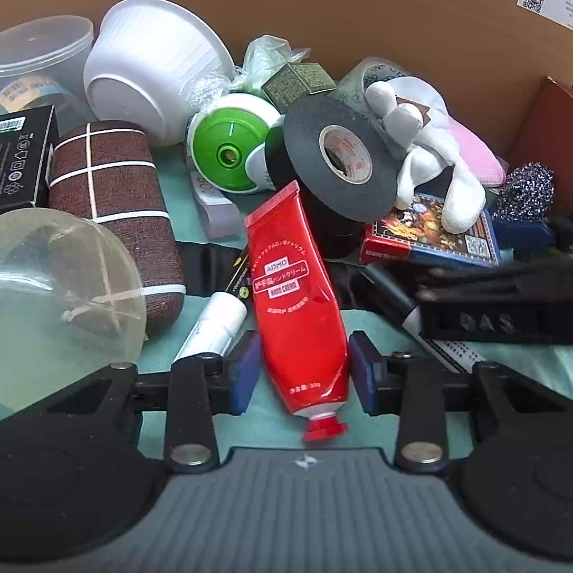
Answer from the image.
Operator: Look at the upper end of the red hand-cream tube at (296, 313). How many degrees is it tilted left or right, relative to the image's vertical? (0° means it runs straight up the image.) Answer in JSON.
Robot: {"direction": "left", "degrees": 12}
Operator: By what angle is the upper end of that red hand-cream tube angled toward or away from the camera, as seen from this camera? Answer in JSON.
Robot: {"direction": "away", "degrees": 23}
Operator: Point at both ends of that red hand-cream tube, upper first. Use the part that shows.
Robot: (269, 186) and (325, 439)
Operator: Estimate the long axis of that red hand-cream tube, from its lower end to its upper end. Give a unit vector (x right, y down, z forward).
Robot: x=-0.19, y=-0.89, z=0.42
